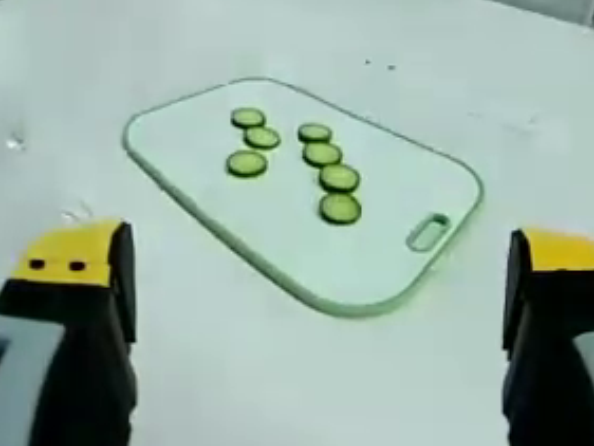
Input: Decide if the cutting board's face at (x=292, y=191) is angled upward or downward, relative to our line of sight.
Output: up
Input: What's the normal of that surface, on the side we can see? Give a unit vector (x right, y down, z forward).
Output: (0.08, -0.72, -0.69)
